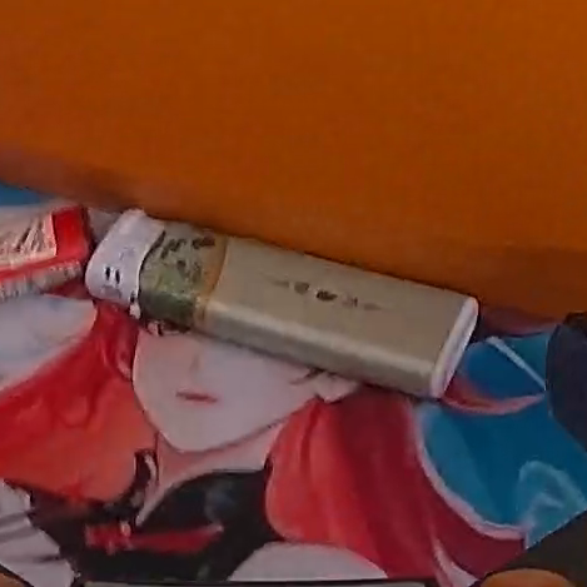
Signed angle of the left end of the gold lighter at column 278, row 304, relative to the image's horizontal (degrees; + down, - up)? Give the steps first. Ends: left column 91, row 247; right column 467, row 355
Result: -16
